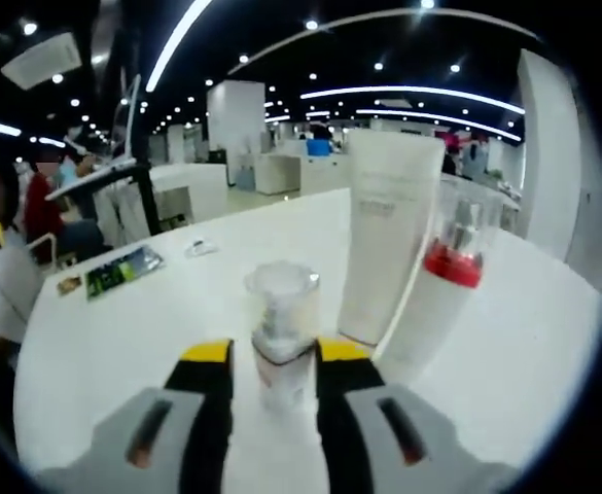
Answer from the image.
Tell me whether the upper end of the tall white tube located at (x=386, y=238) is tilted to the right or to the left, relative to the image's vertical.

Right.

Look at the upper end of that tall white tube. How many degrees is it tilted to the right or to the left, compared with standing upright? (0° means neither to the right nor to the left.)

0°.

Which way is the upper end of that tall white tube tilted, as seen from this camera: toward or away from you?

Toward.

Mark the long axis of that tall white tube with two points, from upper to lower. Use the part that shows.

(x=397, y=132) and (x=358, y=341)

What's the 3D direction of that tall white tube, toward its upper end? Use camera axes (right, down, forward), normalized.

[0.03, -0.90, -0.43]

